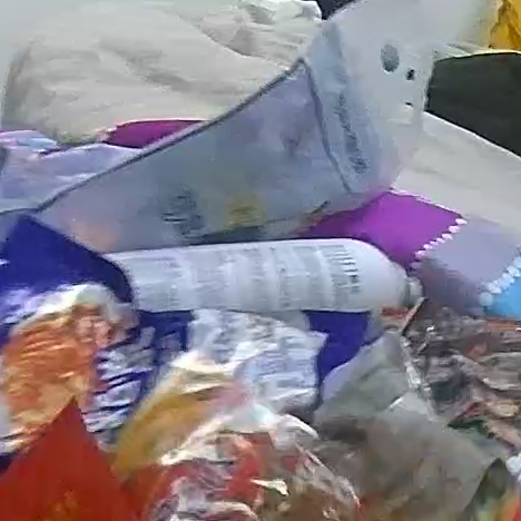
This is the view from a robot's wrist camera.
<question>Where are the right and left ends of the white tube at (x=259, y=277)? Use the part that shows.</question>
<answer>(x=410, y=279) and (x=108, y=282)</answer>
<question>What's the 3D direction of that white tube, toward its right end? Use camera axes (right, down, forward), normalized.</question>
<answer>[0.88, 0.03, 0.48]</answer>
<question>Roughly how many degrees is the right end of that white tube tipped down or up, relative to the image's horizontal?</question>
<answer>1° up</answer>
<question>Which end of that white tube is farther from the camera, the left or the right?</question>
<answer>right</answer>
